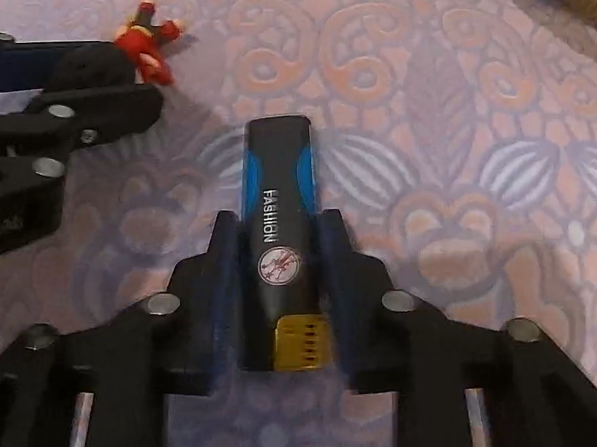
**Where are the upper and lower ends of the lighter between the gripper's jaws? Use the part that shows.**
(274, 115) and (286, 372)

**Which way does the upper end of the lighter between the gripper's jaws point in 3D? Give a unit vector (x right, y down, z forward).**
[-0.07, -0.94, 0.33]

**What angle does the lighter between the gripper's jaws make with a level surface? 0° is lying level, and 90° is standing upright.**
1 degree.

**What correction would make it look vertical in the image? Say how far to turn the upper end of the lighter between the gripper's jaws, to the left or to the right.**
Turn it 3 degrees right.

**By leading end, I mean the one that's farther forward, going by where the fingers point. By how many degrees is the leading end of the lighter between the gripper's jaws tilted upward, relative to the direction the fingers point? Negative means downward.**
41

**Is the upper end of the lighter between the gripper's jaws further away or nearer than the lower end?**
Further away.

